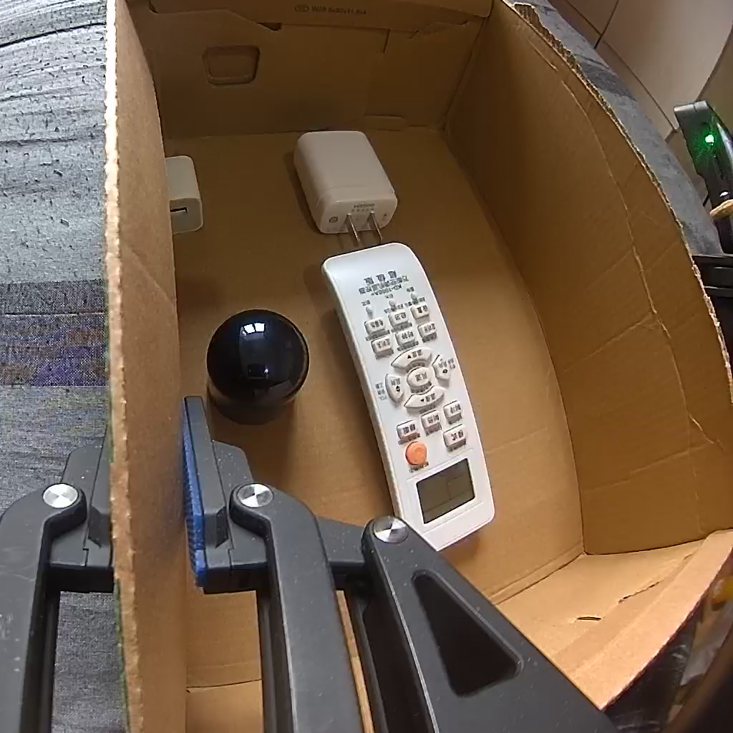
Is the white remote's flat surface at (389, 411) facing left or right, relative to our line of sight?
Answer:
Right
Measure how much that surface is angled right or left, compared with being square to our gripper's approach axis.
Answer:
Left by 6 degrees
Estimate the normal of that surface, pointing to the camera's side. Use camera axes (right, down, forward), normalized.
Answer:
[0.38, -0.20, -0.90]
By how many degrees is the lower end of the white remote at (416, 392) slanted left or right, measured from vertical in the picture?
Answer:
Right by 17 degrees
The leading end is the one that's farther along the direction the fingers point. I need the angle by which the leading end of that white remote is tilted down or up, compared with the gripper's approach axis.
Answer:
Up by 53 degrees
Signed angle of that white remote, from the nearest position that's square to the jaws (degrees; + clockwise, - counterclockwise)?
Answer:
-16
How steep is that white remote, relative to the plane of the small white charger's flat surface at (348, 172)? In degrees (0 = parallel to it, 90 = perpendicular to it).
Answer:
5 degrees
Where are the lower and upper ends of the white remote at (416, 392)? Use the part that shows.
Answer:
(451, 545) and (361, 243)
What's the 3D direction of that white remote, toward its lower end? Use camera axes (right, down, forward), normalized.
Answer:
[0.33, 0.94, -0.07]
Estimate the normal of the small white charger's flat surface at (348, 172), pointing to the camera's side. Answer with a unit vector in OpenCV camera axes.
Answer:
[0.33, -0.28, -0.90]
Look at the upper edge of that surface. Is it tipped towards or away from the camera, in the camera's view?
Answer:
Away from the camera
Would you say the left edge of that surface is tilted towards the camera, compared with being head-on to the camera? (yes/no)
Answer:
Yes
